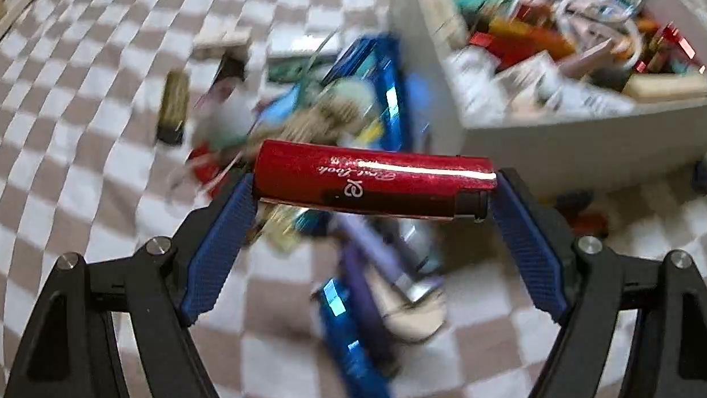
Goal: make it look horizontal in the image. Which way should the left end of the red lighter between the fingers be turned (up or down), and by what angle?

turn it 7 degrees down

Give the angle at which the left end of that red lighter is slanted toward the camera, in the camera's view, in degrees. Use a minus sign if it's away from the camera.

-3

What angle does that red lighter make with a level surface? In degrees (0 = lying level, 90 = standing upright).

6 degrees

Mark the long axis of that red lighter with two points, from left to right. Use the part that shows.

254,165 and 495,193

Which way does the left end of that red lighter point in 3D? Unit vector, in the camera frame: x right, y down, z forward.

x=-0.99, y=-0.13, z=0.11

